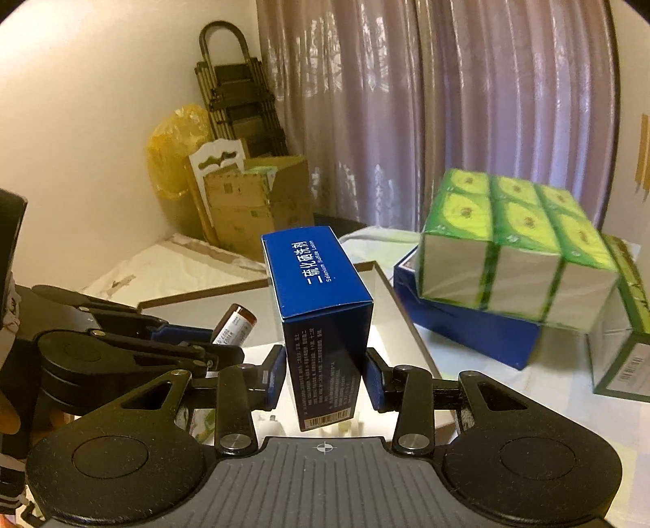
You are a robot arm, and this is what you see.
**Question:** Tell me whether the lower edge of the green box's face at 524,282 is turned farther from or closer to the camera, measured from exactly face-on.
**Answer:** farther from the camera

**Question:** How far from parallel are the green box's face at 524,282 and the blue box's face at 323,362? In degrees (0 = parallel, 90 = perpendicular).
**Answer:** 43°

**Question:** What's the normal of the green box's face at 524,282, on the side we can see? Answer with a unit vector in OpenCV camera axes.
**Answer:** (-0.45, 0.54, -0.71)

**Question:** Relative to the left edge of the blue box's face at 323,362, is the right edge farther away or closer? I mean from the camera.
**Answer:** farther away

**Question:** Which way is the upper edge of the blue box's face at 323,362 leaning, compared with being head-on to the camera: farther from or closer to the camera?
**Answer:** closer to the camera

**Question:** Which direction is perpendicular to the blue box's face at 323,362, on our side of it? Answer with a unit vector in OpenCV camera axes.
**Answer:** (0.27, 0.53, -0.81)

